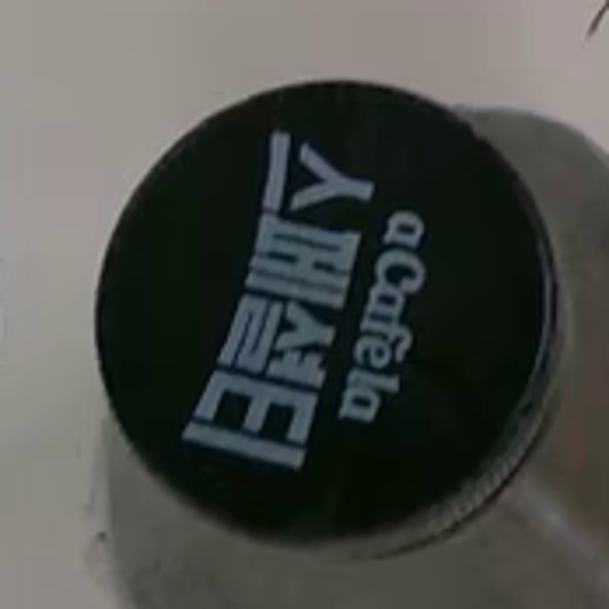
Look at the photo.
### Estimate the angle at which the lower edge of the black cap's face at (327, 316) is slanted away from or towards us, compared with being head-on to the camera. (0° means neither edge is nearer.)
10° towards

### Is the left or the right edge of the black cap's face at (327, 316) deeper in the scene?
left

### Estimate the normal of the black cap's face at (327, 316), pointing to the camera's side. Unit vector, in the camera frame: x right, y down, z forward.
[-0.16, -0.18, -0.97]

